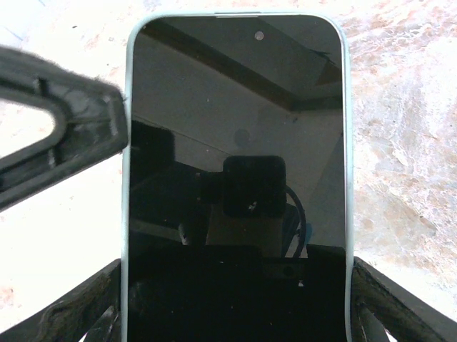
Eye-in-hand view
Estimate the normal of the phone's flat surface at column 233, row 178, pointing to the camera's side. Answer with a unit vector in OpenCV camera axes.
[-0.03, -0.06, -1.00]

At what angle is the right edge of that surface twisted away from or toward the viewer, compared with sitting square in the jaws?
0°

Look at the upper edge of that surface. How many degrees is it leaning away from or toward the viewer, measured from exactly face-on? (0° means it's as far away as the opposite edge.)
2° away from the viewer

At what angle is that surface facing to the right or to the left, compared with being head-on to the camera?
0°

